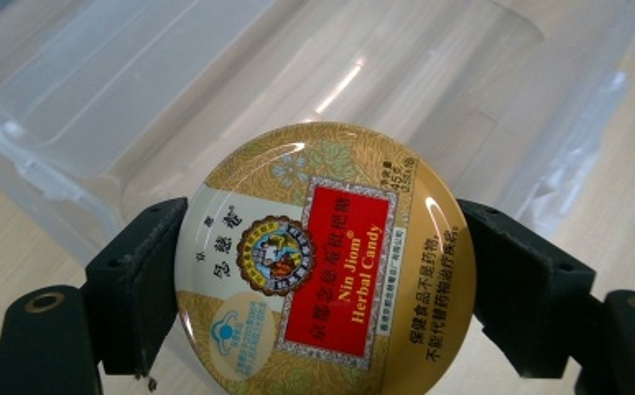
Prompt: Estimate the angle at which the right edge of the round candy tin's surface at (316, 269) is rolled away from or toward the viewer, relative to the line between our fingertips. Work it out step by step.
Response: Normal (right, down, forward): x=0.05, y=-0.09, z=-0.99
Line between the fingertips: x=1.00, y=0.00, z=0.09
Result: toward the viewer by 2 degrees

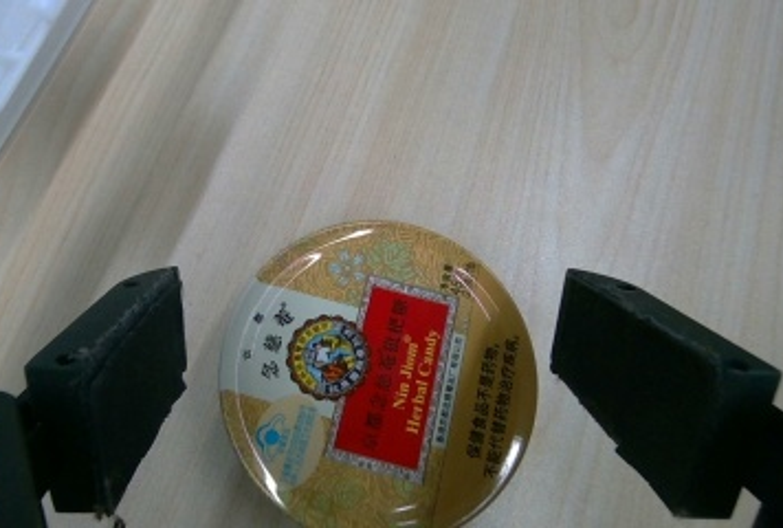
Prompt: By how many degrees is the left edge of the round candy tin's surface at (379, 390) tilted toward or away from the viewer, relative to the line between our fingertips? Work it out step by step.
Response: Normal (right, down, forward): x=0.15, y=-0.25, z=-0.95
Line between the fingertips: x=0.99, y=0.00, z=0.13
Result: toward the viewer by 2 degrees

